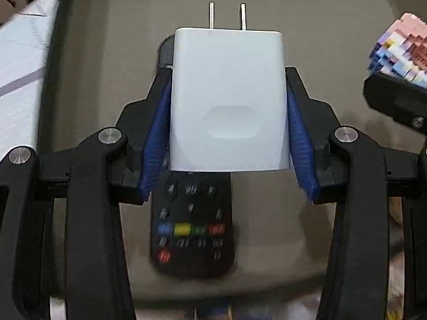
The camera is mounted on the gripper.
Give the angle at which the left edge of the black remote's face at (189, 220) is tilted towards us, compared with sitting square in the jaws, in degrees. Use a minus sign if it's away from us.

5

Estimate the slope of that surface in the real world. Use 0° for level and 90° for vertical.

3 degrees.

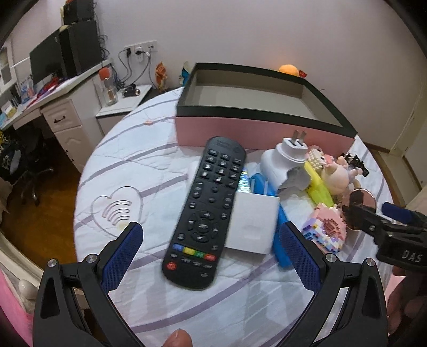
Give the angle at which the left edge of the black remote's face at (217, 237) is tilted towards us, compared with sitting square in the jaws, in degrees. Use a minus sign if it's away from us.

4

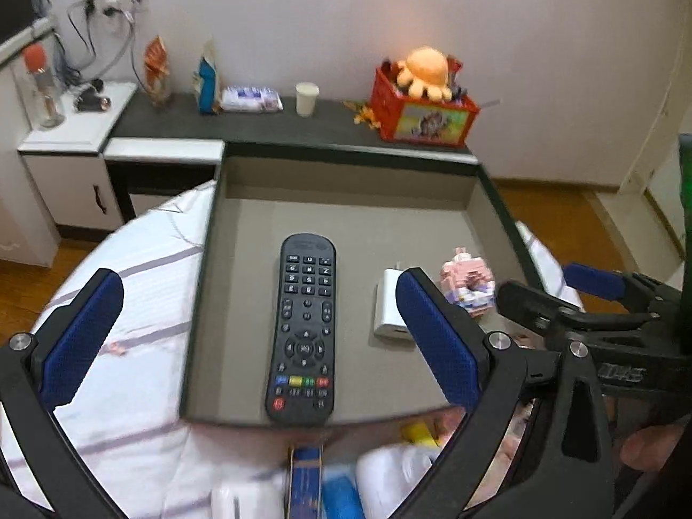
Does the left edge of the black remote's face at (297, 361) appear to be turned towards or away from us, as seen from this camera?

Towards.

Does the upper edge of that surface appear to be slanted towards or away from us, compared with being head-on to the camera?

Away.

